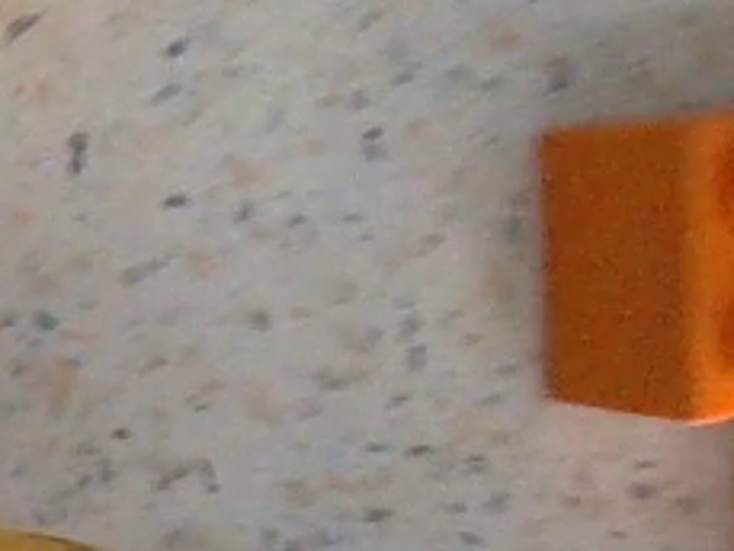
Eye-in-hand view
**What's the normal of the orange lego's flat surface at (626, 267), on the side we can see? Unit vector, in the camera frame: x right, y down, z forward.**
[-0.77, 0.13, -0.63]

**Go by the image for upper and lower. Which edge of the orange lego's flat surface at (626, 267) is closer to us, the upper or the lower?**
The upper edge.

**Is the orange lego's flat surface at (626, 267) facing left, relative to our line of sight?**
Yes.

